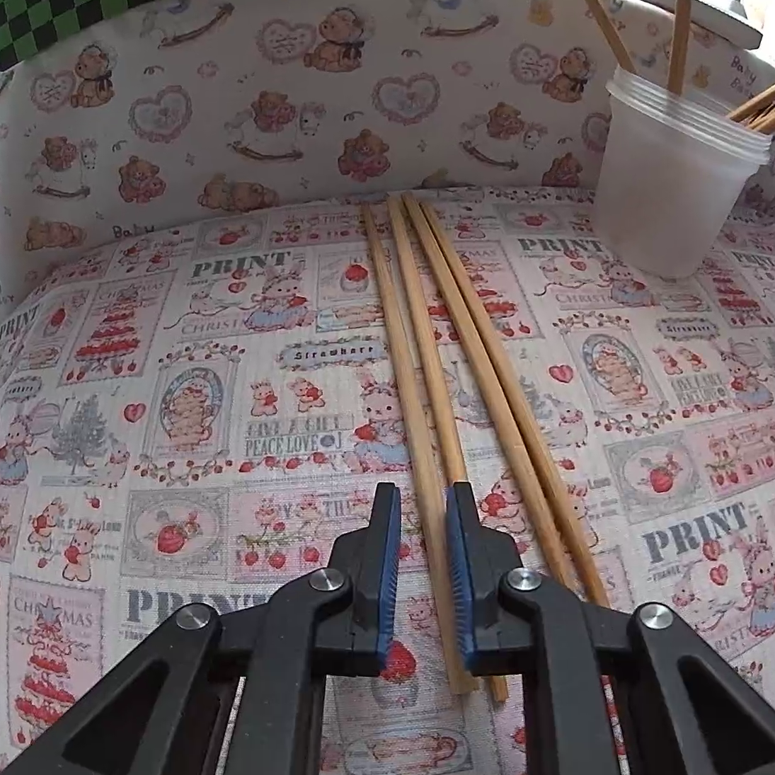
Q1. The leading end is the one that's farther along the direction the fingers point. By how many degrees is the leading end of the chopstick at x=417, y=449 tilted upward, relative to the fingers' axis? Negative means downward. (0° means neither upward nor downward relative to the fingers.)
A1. 39

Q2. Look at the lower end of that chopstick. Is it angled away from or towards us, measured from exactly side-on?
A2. towards us

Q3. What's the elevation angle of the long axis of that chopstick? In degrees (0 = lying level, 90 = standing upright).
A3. 0 degrees

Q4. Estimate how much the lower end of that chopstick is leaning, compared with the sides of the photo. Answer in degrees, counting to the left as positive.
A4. -11

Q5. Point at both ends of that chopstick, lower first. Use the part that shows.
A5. x=464, y=693 and x=372, y=203

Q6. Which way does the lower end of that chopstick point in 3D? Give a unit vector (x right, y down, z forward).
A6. [0.13, 0.81, -0.58]

